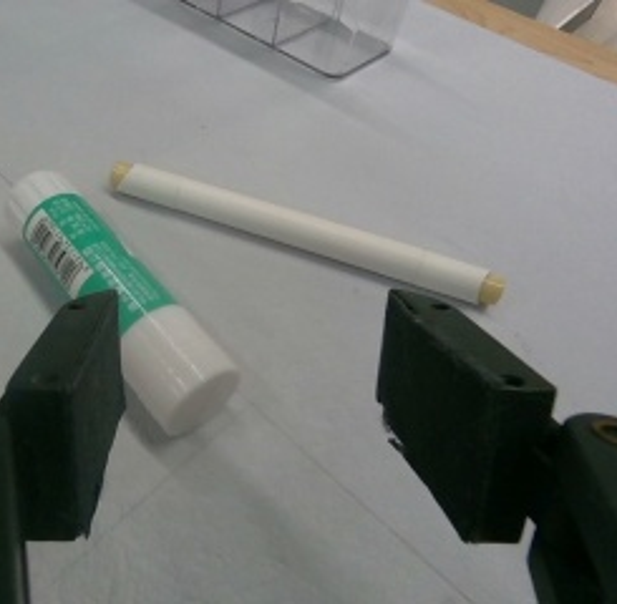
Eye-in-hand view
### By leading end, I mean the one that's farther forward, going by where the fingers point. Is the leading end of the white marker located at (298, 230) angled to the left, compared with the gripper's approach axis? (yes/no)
Yes

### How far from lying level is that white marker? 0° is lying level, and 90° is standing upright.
0°

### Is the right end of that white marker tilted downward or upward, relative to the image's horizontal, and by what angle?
Downward by 17°

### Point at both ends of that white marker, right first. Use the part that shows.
(502, 292) and (111, 174)

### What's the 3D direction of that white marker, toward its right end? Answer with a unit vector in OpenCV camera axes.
(0.95, 0.31, 0.02)

